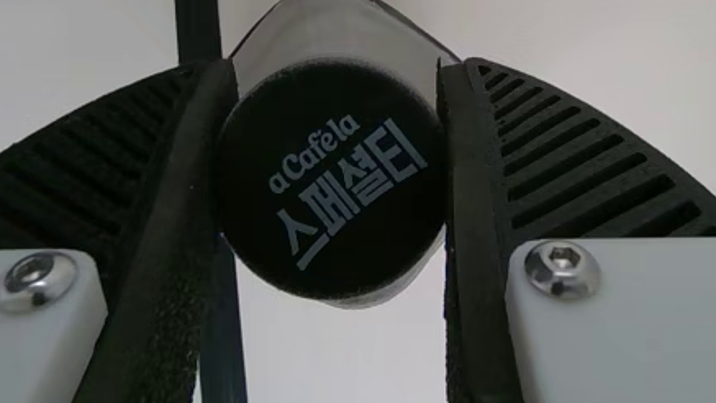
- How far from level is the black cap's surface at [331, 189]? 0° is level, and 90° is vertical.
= 11°.
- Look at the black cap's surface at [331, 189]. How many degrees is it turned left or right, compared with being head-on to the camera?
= Left by 6°.
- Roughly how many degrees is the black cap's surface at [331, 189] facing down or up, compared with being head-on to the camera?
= Down by 16°.
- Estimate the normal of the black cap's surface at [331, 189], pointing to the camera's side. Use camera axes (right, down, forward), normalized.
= [-0.06, 0.29, -0.96]
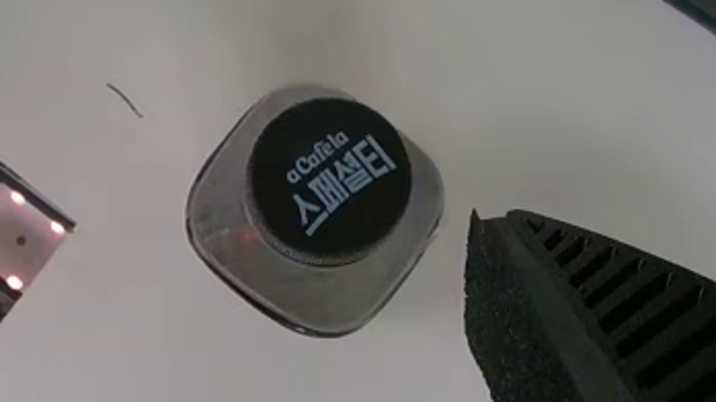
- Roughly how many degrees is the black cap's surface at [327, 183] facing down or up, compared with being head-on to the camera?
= Up by 9°.
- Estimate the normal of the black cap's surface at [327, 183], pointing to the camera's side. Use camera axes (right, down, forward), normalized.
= [0.12, -0.14, -0.98]
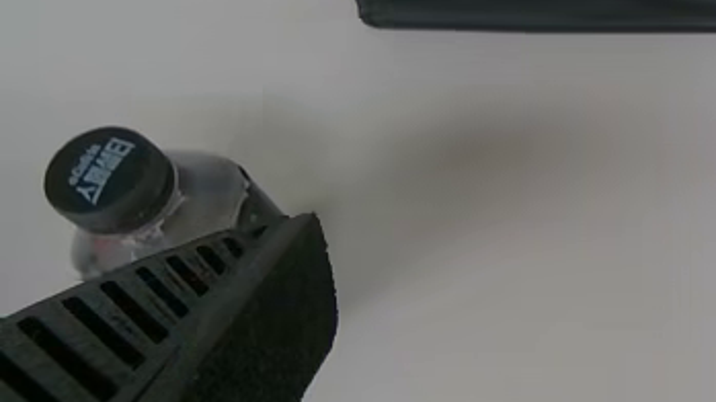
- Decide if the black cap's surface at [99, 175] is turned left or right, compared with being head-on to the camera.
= Left.
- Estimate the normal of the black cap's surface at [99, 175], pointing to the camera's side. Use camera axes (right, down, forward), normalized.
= [-0.27, -0.41, -0.87]
